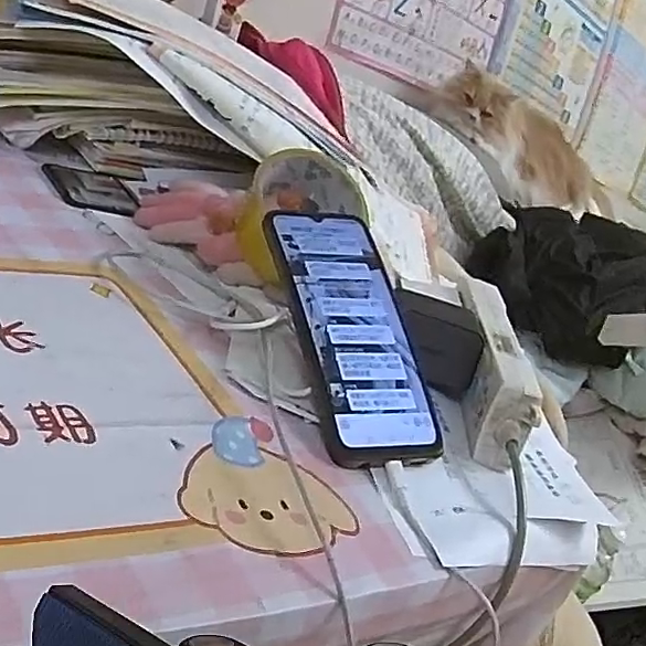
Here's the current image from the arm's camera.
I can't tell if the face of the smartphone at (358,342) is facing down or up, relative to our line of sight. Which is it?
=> up
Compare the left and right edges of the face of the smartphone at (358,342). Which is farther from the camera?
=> the right edge
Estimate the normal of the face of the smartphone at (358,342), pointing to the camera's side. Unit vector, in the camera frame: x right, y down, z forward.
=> [0.40, -0.56, -0.72]
